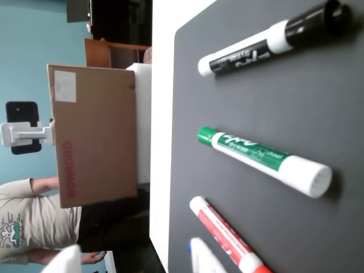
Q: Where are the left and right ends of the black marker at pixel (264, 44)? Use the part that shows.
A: (199, 71) and (349, 13)
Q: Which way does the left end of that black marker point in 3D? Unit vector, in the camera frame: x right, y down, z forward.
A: (-0.42, -0.09, 0.90)
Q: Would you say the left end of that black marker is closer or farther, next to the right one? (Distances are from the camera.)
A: Farther.
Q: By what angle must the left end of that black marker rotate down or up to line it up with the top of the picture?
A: Turn it 21° up.
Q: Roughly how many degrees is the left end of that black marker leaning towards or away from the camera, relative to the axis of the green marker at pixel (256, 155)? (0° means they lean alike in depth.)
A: 4° towards.
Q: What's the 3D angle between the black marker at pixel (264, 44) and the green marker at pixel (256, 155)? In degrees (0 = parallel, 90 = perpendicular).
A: 8°.
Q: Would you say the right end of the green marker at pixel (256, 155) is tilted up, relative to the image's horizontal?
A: No.
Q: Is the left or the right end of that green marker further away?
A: Left.
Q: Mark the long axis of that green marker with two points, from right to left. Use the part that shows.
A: (328, 187) and (198, 131)
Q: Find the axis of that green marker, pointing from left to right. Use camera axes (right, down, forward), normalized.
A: (0.40, 0.23, -0.89)
